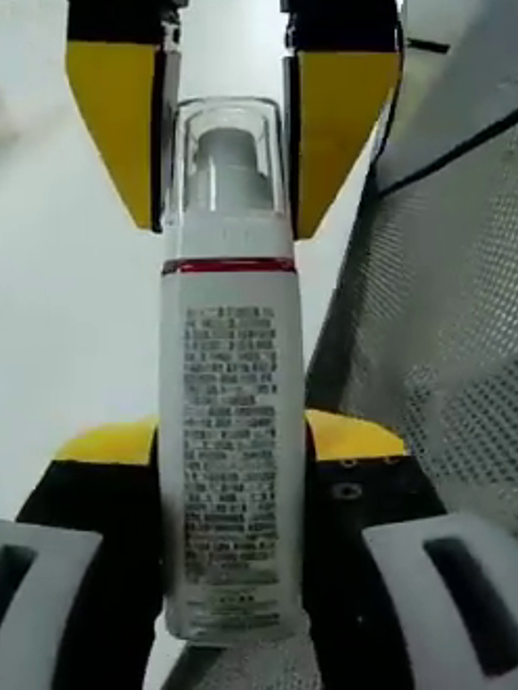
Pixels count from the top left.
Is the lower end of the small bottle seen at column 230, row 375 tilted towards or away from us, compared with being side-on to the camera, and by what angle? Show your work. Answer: Ends: lower column 233, row 644; upper column 225, row 98
Axis, upper to lower (right, down, forward): x=0.03, y=0.99, z=-0.14
Result: Towards us by 6°.
